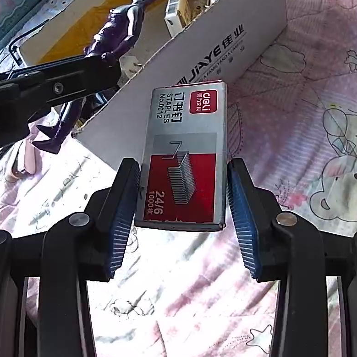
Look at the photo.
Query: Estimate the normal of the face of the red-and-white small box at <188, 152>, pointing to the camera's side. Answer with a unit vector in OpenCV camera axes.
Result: [-0.27, -0.31, -0.91]
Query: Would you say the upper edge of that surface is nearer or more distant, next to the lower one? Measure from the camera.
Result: More distant
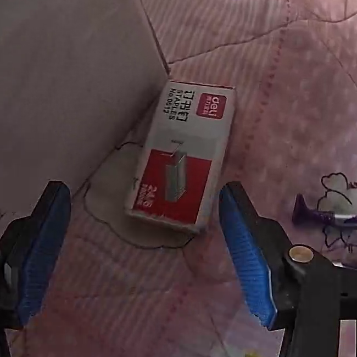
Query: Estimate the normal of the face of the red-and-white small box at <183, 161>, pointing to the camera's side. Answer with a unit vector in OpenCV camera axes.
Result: [-0.18, -0.28, -0.94]
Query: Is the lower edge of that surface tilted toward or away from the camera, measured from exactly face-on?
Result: Toward the camera
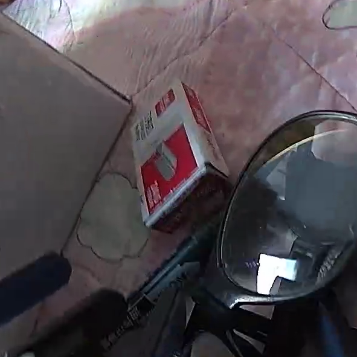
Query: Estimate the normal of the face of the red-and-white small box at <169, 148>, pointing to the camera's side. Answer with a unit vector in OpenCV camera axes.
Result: [-0.72, -0.41, -0.56]
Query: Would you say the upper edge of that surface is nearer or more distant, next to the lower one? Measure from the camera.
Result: More distant
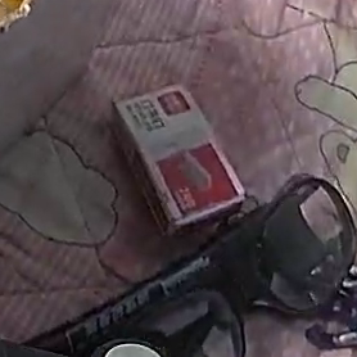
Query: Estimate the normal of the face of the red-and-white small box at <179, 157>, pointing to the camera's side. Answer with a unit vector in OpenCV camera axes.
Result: [0.20, -0.56, -0.80]
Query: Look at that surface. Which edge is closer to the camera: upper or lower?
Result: The lower edge
